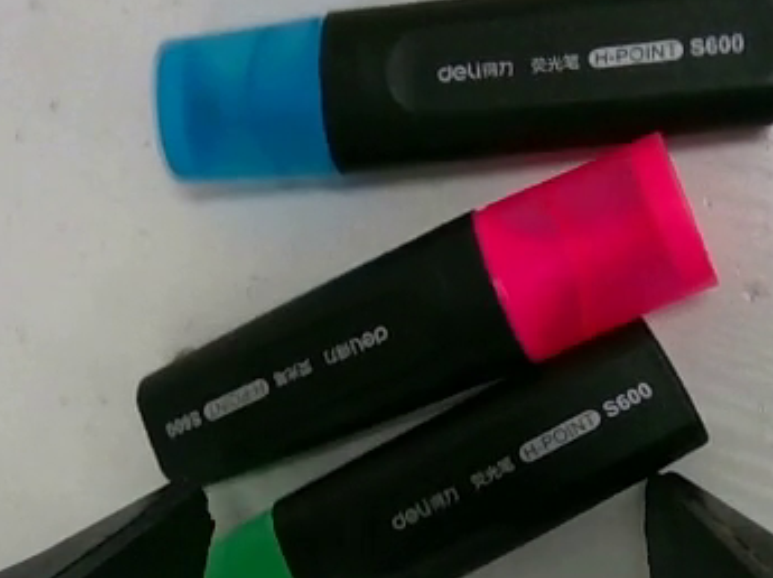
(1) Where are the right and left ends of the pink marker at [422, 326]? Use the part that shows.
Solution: [692, 210] and [151, 443]
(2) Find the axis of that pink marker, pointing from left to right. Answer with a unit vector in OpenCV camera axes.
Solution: (0.86, -0.39, -0.32)
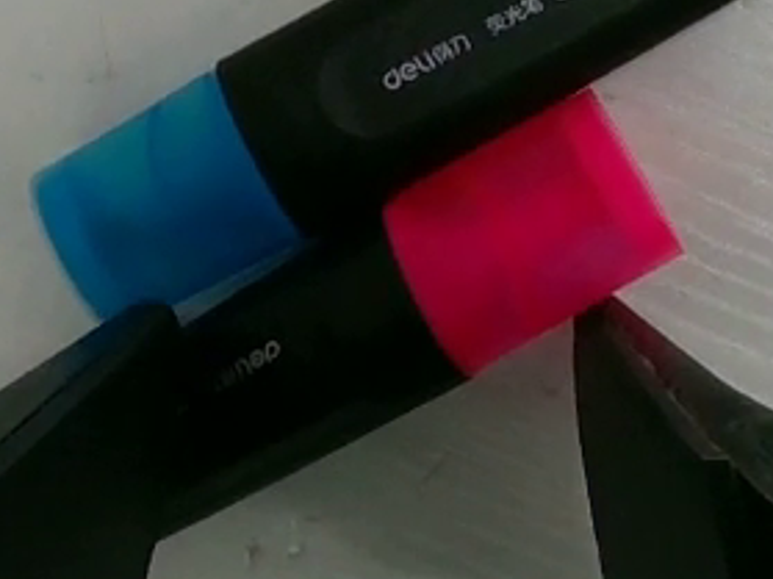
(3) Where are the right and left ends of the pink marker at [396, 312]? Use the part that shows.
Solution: [640, 164] and [143, 466]
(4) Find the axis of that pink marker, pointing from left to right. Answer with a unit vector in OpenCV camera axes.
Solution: (0.84, -0.51, -0.20)
